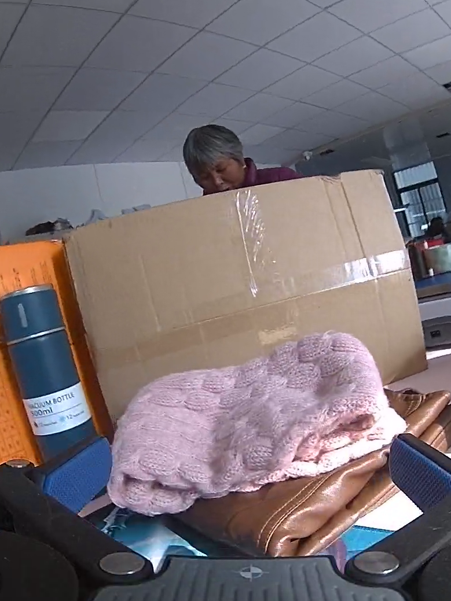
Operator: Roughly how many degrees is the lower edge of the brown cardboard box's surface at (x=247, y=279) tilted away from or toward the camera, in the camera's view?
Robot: toward by 8°
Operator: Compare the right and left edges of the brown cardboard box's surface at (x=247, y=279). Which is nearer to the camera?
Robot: left
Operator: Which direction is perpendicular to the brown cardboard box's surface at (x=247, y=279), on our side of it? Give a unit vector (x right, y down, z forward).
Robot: x=0.17, y=-0.08, z=-0.98
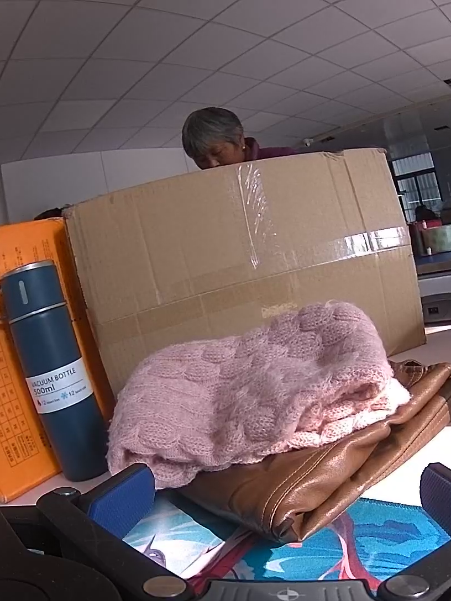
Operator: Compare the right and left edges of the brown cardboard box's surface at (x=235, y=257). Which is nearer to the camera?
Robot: left
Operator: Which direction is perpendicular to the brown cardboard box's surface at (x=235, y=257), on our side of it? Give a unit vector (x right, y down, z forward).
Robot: x=0.17, y=-0.04, z=-0.98
